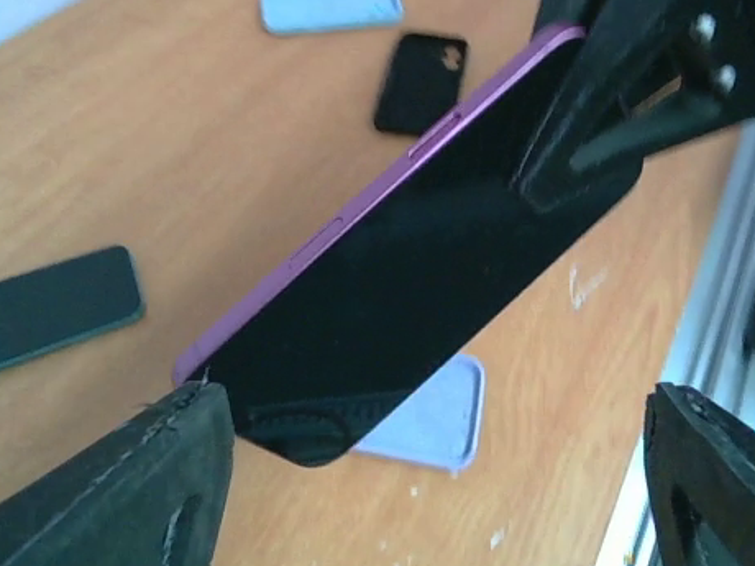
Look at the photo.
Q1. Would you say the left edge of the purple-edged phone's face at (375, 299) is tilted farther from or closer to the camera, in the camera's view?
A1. closer to the camera

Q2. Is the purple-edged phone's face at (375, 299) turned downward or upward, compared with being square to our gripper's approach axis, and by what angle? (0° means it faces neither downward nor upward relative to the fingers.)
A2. 1° downward

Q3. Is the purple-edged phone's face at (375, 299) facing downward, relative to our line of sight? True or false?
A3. true

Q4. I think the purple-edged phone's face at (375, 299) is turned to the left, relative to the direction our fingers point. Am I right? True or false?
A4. false

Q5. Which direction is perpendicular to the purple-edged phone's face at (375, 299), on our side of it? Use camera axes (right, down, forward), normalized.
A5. (0.37, 0.52, -0.77)

